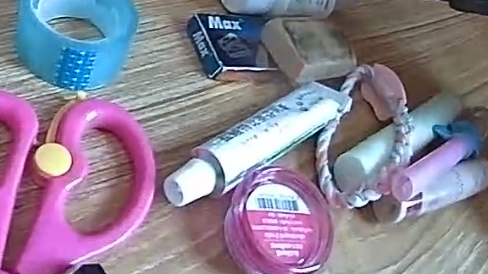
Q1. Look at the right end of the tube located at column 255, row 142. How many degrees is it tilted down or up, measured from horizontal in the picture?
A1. Up by 32°

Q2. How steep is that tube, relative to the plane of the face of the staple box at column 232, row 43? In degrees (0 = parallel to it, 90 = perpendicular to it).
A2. 3°

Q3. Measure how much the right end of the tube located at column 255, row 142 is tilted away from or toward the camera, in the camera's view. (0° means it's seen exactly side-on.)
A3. Away by 47°

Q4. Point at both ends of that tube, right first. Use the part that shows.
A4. column 340, row 86 and column 165, row 195

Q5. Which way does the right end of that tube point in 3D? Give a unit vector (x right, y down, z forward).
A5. (0.63, -0.35, 0.70)

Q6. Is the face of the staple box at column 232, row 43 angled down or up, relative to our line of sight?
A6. Up

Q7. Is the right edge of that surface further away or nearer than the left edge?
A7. Further away

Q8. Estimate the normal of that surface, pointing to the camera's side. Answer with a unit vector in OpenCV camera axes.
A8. (0.45, -0.52, -0.73)

